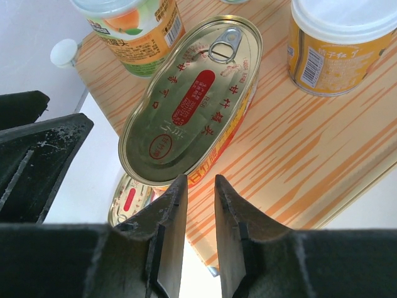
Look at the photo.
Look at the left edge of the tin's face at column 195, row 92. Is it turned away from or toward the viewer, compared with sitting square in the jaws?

away from the viewer

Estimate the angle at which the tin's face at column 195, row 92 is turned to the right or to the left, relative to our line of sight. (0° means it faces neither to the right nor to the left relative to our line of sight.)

to the left by 18 deg

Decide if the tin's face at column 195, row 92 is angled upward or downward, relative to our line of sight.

upward

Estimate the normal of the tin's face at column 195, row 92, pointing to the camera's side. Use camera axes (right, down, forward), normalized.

[-0.26, -0.32, -0.91]

